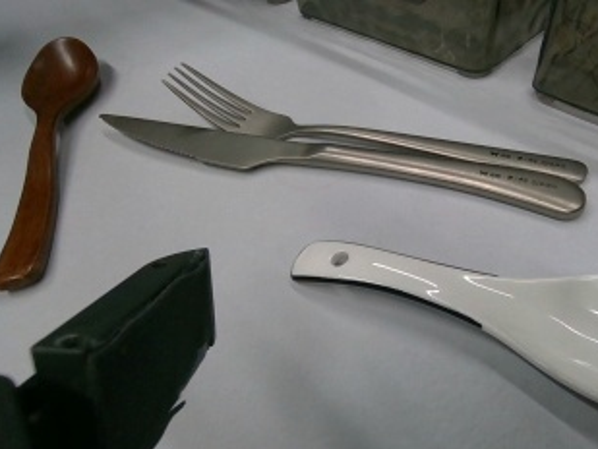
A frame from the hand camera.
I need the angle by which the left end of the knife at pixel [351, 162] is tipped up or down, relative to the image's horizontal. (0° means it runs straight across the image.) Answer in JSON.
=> {"direction": "up", "degrees": 7}
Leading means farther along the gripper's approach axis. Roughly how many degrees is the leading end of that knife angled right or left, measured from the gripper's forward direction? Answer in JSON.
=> {"direction": "left", "degrees": 74}
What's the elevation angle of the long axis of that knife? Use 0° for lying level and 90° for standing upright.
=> 1 deg
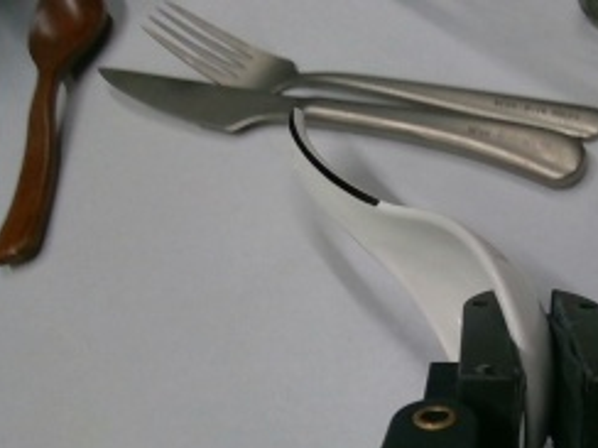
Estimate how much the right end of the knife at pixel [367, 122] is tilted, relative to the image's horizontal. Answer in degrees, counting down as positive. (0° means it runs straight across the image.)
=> 7
